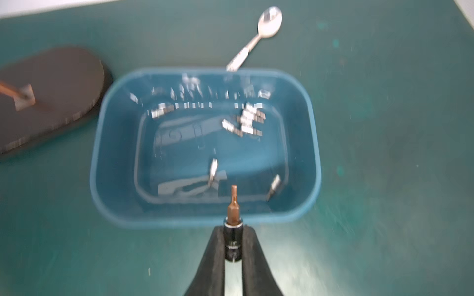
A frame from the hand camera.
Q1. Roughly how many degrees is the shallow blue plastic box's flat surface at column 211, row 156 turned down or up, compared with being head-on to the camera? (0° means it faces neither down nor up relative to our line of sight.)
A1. 8° up

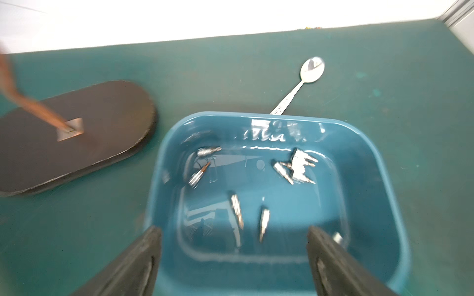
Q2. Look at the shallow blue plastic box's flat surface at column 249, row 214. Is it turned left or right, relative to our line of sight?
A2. right

